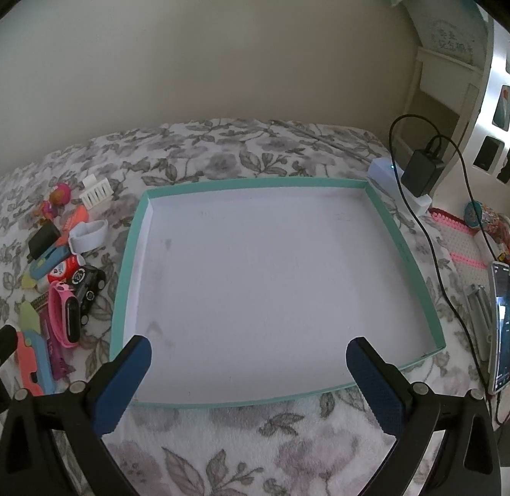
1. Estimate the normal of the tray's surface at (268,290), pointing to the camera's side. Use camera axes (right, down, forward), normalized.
(0.03, -0.60, -0.80)
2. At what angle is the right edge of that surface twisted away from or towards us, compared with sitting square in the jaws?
0°
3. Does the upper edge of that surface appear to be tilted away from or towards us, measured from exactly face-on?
away from us
